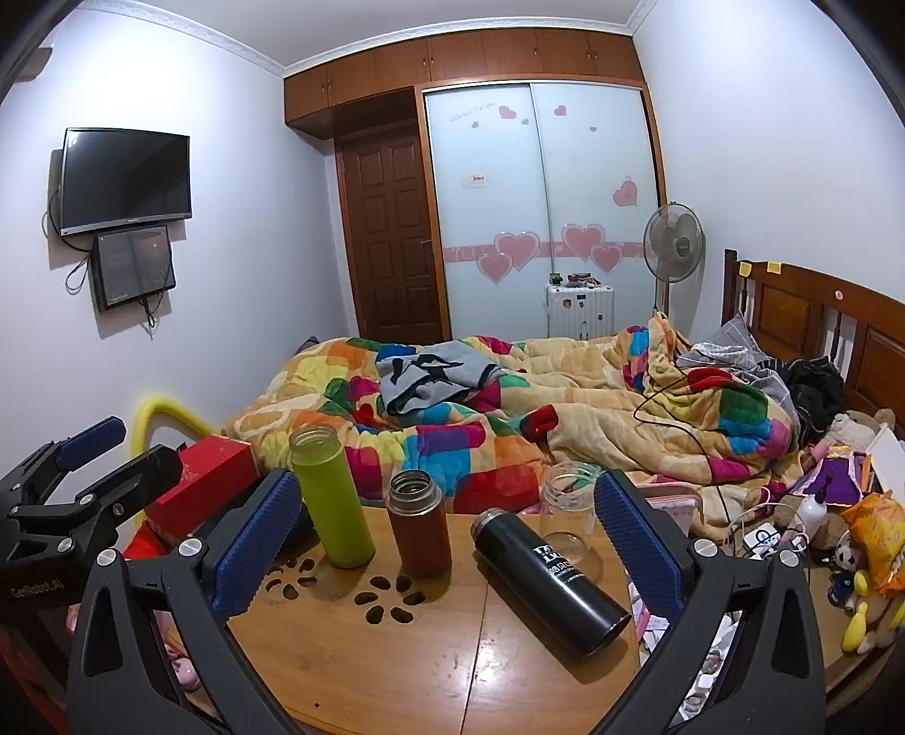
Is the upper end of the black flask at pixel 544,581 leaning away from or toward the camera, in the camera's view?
away
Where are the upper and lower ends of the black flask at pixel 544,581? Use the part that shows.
482,513 and 608,644
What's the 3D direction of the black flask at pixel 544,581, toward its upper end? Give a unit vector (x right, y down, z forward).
x=-0.45, y=-0.27, z=0.85
